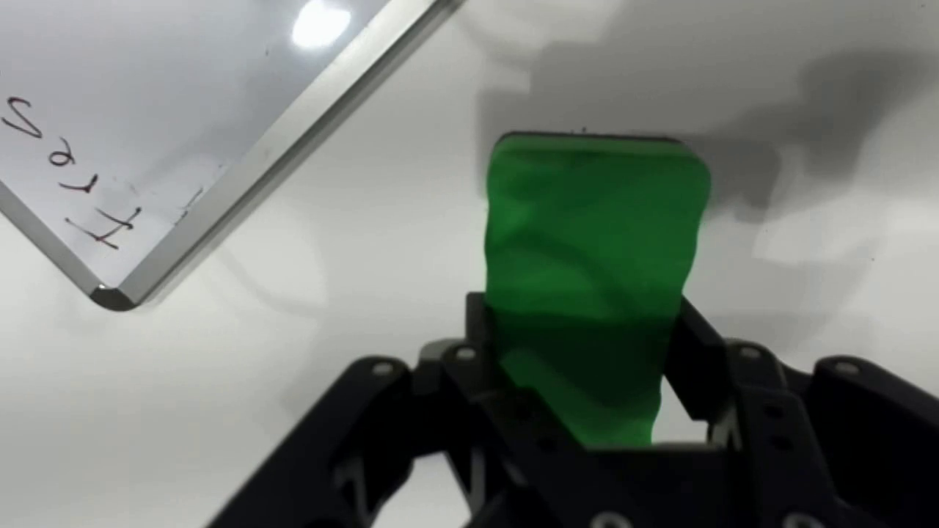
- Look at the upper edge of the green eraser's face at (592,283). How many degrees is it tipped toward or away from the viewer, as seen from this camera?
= 21 degrees toward the viewer
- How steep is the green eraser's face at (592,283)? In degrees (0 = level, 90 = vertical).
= 7 degrees
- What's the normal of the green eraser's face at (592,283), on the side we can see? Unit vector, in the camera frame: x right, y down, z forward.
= (-0.06, 0.32, -0.95)
